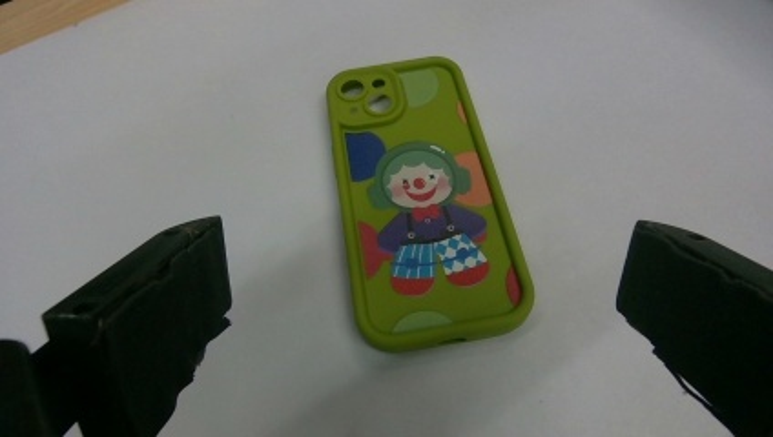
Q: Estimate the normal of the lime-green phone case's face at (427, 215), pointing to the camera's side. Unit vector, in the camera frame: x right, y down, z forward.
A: [-0.06, -0.41, -0.91]
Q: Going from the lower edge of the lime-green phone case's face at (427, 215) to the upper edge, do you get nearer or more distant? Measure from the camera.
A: More distant
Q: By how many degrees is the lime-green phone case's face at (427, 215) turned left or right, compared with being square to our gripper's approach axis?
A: 4 deg left
